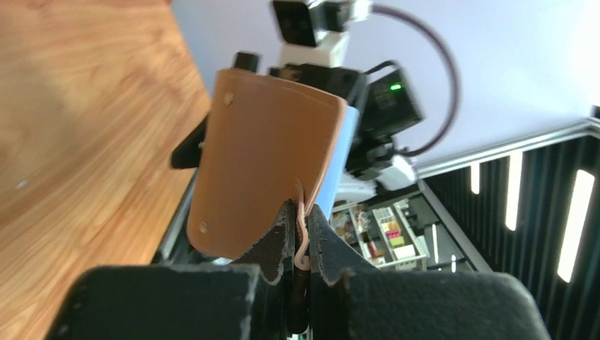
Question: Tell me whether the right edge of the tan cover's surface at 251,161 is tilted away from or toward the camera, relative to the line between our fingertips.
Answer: toward the camera

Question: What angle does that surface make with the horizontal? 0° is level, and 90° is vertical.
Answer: 75°

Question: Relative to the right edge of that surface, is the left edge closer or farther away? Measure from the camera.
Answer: farther away

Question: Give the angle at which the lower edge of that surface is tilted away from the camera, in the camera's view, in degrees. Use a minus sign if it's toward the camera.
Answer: 1

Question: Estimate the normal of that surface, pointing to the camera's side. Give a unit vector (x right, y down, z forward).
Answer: [-0.35, 0.04, -0.94]

